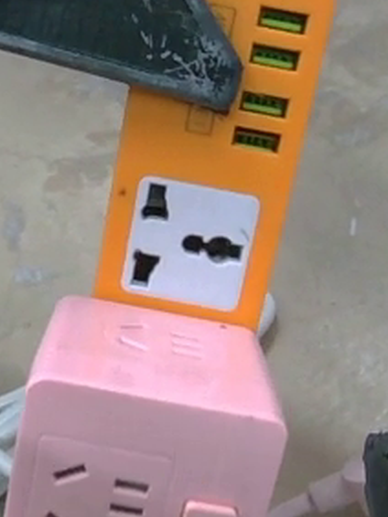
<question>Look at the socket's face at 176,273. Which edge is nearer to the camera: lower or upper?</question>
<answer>Upper.</answer>
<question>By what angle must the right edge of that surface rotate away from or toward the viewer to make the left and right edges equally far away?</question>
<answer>Turn it toward the viewer by 1 deg.</answer>
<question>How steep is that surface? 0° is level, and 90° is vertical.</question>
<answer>54 deg.</answer>
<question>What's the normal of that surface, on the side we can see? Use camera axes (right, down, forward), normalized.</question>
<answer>x=0.04, y=0.24, z=-0.97</answer>
